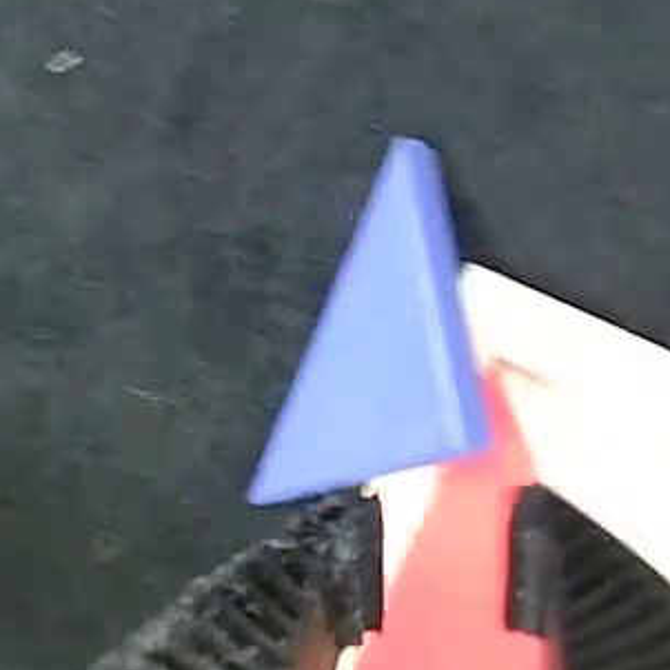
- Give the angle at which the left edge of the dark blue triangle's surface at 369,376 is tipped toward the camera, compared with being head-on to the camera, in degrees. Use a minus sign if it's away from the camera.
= -37
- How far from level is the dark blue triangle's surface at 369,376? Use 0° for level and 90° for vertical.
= 30°
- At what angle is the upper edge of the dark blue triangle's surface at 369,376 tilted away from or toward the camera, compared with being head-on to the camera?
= toward the camera by 8°
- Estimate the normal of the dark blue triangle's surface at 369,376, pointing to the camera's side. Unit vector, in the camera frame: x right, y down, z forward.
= [-0.63, 0.08, -0.77]
